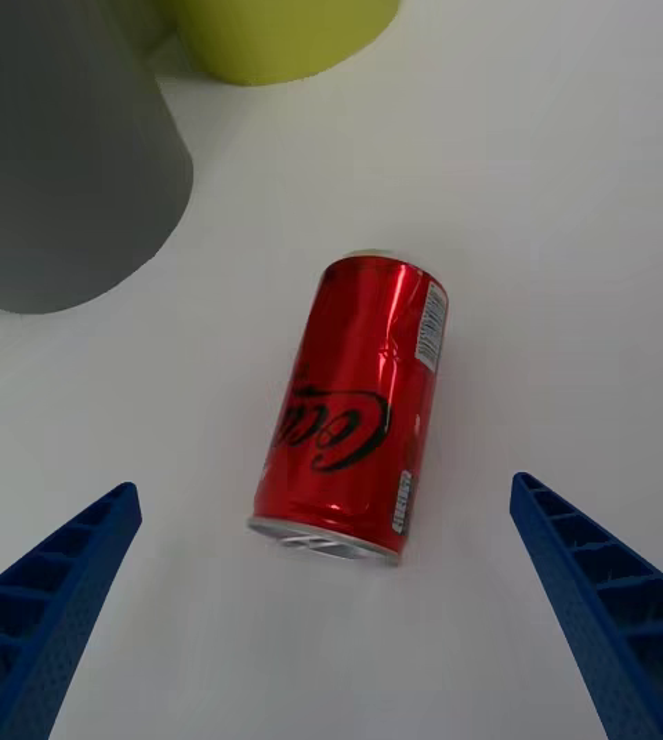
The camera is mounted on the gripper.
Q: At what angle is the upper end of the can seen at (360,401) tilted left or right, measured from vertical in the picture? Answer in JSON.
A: {"direction": "right", "degrees": 13}
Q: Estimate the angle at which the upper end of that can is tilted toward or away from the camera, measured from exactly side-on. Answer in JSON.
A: {"direction": "away", "degrees": 21}
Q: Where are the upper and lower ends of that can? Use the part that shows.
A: (393,254) and (324,555)
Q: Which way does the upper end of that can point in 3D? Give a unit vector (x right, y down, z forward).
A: x=0.23, y=-0.90, z=0.38
